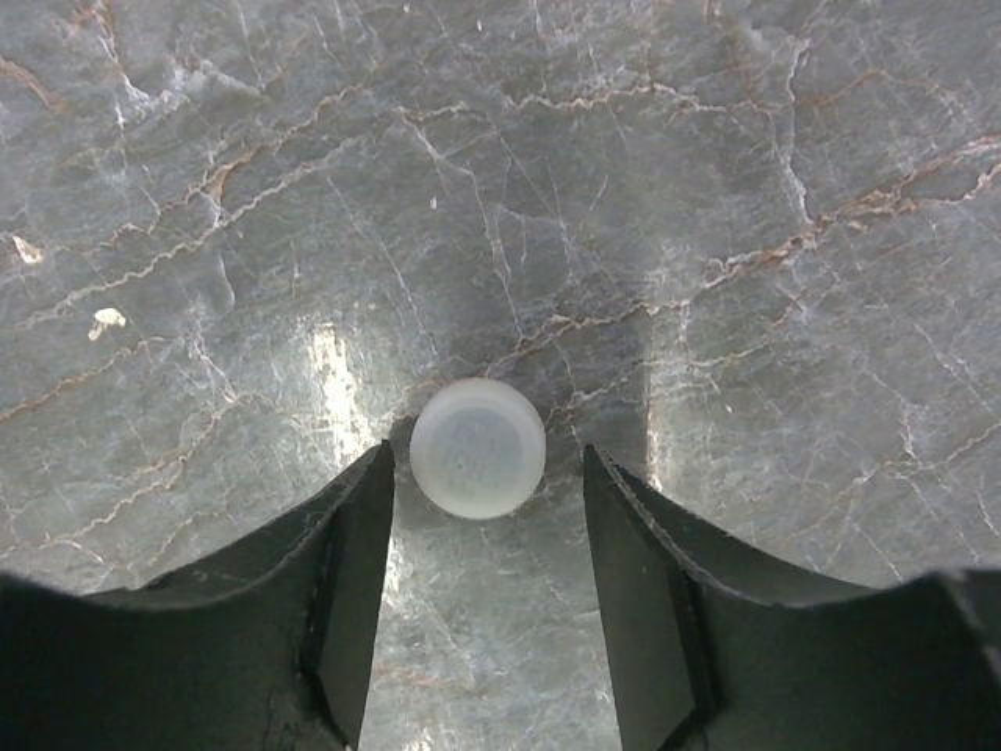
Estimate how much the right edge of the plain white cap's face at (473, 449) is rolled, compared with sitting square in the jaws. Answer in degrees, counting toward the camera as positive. 10
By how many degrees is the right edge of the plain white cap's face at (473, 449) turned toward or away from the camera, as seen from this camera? toward the camera by 12°
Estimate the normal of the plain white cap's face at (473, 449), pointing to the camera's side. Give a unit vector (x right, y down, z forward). [-0.17, -0.01, -0.99]
